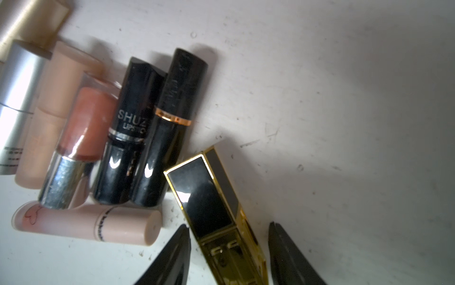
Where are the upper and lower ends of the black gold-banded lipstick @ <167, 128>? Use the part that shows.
<193, 54> and <139, 205>

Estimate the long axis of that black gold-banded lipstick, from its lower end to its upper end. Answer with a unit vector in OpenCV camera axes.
[0.41, -0.90, -0.15]

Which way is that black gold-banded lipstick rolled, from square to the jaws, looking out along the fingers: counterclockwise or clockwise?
Clockwise

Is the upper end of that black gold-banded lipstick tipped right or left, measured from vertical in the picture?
Right

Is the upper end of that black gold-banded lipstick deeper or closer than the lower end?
Closer

